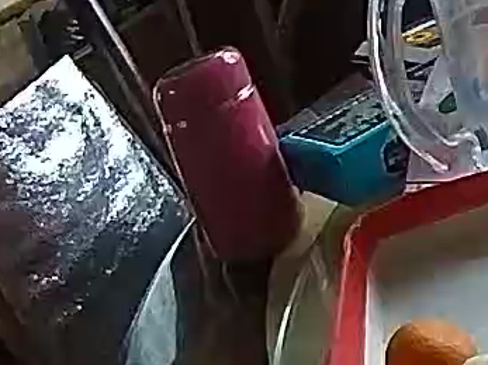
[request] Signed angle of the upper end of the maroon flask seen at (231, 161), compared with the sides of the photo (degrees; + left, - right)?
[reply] 20
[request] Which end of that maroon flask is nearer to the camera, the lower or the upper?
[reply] the upper end
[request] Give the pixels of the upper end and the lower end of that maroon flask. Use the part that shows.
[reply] (196, 57) and (270, 264)
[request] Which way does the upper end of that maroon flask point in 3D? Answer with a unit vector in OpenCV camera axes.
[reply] x=-0.38, y=-0.91, z=-0.18
